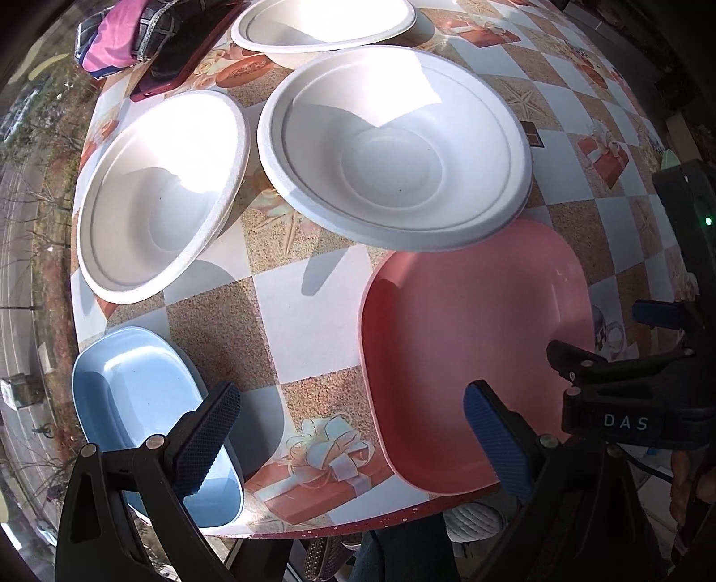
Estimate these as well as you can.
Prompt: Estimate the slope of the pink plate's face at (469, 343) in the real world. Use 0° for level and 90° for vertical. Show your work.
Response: Normal (right, down, forward): x=0.00, y=-0.07, z=-1.00
Up: x=0.01, y=-0.06, z=-1.00
Result: 1 deg

